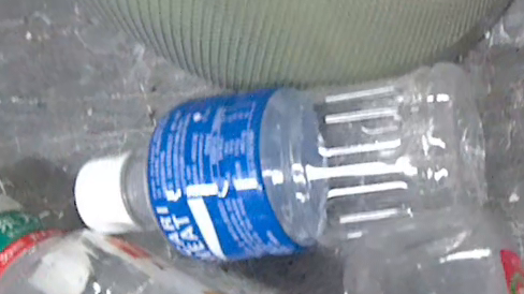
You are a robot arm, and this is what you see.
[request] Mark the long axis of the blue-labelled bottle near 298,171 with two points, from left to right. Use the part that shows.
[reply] 77,208 and 482,140
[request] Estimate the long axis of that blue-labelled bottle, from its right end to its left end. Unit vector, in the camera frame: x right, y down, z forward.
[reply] x=-0.90, y=0.16, z=0.41
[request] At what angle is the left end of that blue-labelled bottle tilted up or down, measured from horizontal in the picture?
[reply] Down by 10 degrees
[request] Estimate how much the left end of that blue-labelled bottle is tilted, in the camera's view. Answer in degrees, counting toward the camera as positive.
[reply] -23
